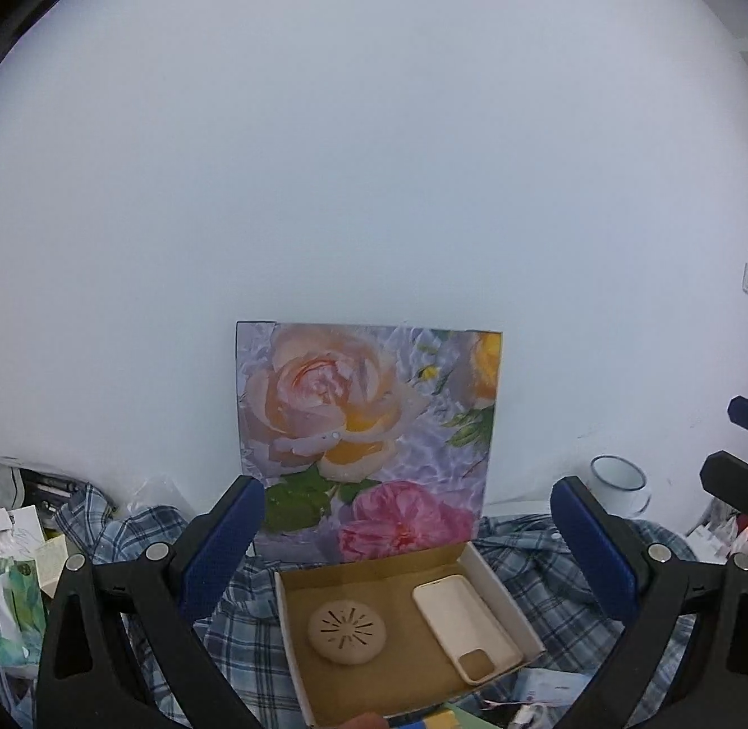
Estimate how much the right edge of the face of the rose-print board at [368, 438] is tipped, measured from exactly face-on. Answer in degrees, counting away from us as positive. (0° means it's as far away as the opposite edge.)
7
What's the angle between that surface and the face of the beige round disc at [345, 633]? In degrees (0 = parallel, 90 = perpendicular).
72°
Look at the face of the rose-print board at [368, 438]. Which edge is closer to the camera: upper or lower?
the upper edge
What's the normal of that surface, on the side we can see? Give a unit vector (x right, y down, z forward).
(0.13, 0.11, -0.99)
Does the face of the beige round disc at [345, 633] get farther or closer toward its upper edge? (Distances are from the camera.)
farther
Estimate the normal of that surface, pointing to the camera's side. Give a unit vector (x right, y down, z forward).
(0.14, -0.91, -0.38)
